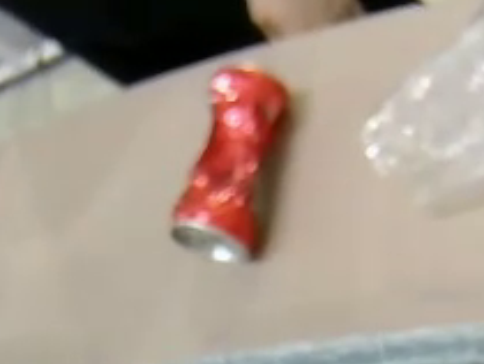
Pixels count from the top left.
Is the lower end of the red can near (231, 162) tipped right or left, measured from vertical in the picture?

Left.

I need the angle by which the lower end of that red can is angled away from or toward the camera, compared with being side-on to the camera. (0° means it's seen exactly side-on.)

Toward by 23°.

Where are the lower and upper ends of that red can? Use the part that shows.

(203, 255) and (258, 69)

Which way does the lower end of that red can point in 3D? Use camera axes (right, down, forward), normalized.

(-0.27, 0.89, -0.37)

